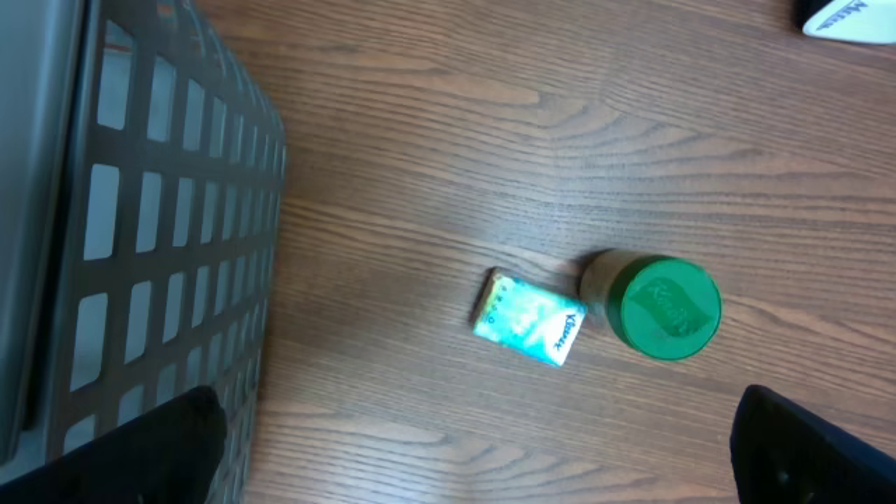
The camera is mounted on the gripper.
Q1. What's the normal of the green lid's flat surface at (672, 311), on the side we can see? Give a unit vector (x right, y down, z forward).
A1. x=-0.02, y=0.04, z=-1.00

